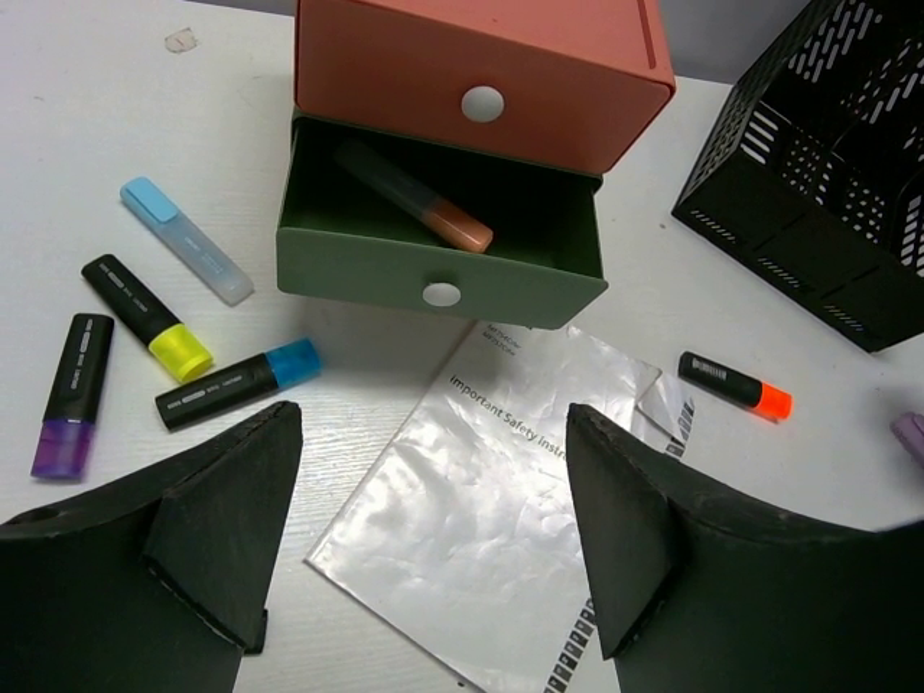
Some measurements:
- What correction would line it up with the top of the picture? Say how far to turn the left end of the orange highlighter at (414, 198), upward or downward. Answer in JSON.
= {"turn": "down", "degrees": 34}
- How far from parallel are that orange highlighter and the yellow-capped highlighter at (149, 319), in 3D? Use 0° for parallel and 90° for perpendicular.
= 8 degrees.
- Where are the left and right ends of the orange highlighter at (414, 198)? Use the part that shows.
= (338, 147) and (486, 248)
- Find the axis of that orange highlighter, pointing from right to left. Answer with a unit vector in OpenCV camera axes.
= x=-0.82, y=-0.57, z=0.06
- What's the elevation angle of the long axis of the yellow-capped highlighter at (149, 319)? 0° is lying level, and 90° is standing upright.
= 2 degrees.
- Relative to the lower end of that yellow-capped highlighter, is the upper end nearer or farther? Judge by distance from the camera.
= Farther.
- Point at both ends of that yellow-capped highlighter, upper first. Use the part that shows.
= (92, 261) and (202, 373)
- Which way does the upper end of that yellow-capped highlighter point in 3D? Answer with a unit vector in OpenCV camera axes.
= x=-0.73, y=-0.68, z=0.11
